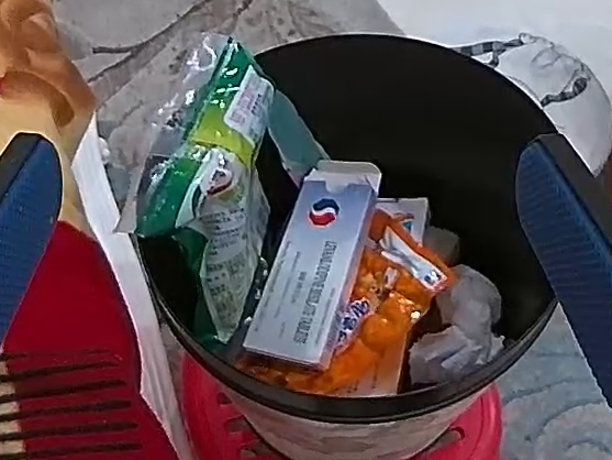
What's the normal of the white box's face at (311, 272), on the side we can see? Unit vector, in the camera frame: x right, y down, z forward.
[-0.28, -0.42, -0.86]
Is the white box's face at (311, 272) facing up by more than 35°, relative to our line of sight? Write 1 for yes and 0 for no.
0
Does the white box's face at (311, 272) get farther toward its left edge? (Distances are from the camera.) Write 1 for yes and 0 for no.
1
